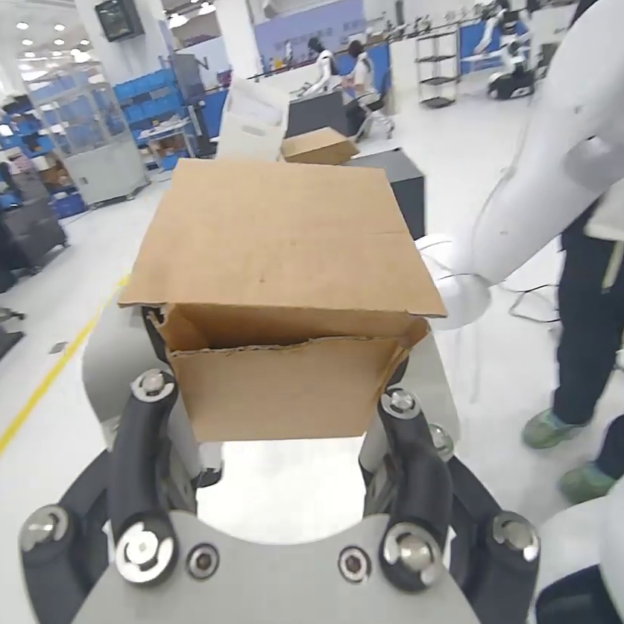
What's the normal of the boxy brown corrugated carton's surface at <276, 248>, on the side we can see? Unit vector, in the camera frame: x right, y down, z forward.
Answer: x=0.10, y=-0.68, z=-0.73
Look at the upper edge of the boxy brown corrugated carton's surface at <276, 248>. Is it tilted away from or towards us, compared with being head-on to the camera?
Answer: Away.
